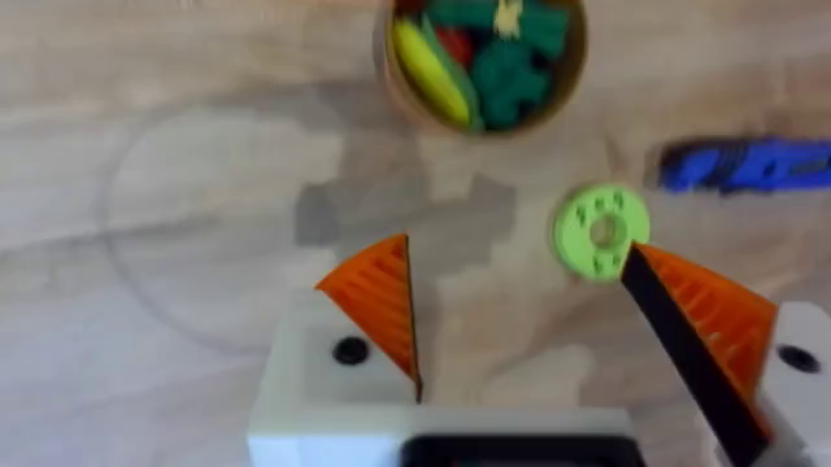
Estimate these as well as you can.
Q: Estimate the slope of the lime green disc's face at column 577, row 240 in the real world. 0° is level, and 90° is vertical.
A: 2°.
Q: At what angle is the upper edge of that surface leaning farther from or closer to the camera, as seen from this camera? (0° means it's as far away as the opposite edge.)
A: 9° closer to the camera.
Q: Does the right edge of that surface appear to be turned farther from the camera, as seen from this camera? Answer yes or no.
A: Yes.
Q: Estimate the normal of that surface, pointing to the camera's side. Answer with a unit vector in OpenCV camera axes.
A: (0.17, 0.13, -0.98)
